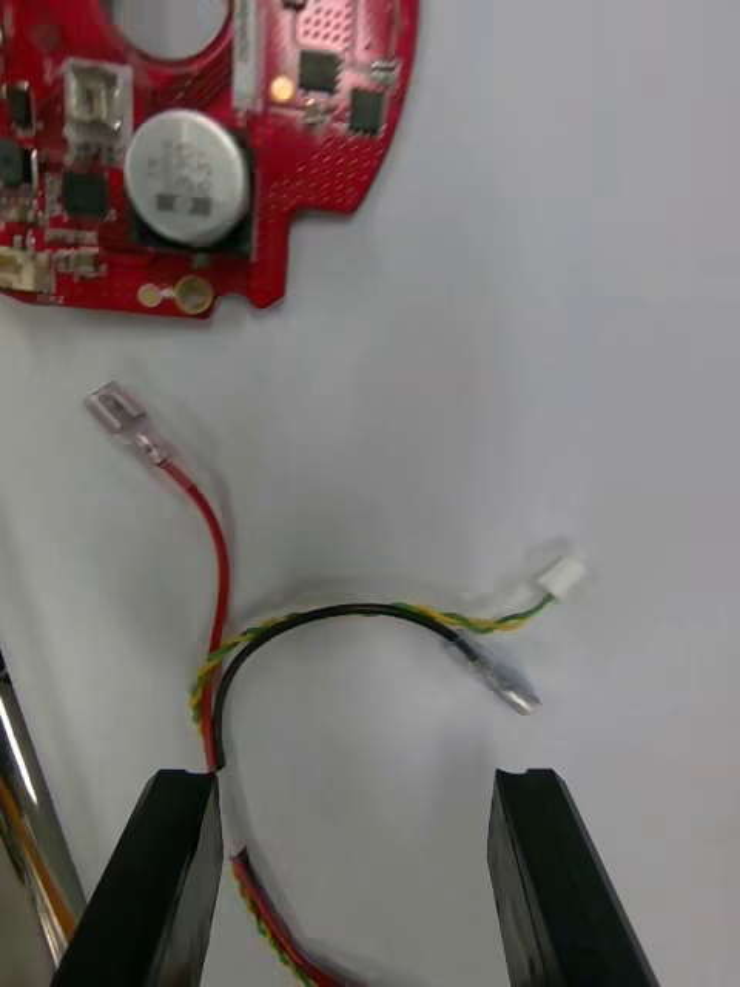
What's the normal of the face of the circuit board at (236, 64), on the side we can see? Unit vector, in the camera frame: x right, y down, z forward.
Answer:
(0.14, 0.31, -0.94)
